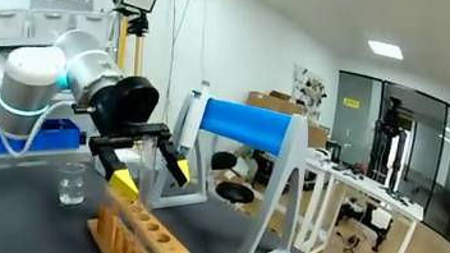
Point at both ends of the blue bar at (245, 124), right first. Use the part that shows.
(286, 139) and (204, 112)
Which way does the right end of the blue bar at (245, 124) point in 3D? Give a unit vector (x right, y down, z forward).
(0.68, 0.22, -0.70)
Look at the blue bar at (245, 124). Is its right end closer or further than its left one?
Closer
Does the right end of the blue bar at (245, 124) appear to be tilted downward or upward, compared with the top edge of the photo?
Down
